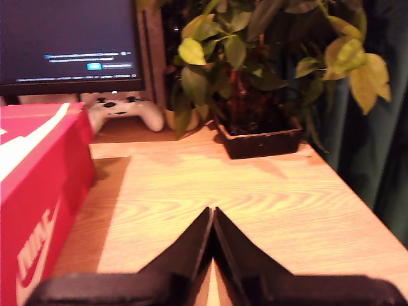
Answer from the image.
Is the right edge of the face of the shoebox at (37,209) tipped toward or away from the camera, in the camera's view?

away

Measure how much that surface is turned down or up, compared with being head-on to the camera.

down by 4 deg

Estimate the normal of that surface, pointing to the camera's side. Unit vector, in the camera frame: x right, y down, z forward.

[1.00, 0.00, 0.08]

